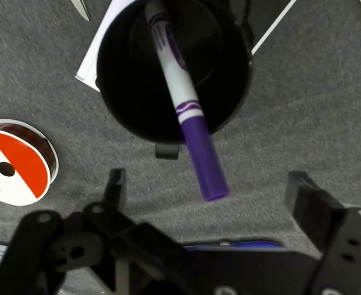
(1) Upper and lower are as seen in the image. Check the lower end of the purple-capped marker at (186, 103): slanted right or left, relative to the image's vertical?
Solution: Right.
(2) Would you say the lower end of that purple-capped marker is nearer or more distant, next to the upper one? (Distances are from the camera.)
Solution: Nearer.
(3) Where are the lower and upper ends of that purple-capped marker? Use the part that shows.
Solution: (218, 198) and (151, 0)
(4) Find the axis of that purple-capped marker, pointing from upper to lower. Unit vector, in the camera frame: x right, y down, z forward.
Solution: (0.28, 0.90, -0.34)
